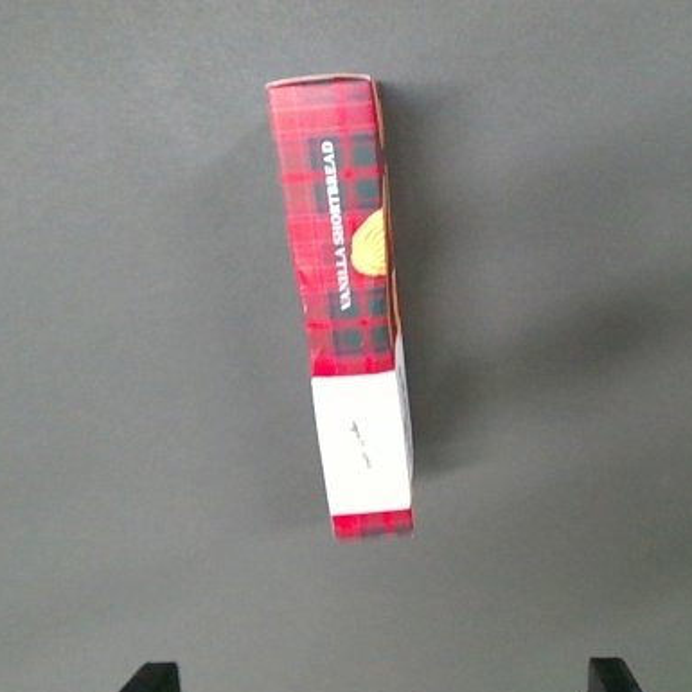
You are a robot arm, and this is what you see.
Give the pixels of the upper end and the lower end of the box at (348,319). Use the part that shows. (317,76) and (377,537)
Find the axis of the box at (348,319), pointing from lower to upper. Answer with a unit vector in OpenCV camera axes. [-0.12, -0.93, -0.35]
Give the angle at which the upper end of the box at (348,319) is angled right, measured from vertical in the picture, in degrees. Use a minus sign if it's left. -7
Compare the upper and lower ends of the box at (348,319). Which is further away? the lower end
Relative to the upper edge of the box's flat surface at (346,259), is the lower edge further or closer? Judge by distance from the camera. further
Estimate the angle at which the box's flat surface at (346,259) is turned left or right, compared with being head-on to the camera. 4 degrees left
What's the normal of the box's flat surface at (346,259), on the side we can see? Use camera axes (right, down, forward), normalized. [-0.06, 0.37, -0.93]
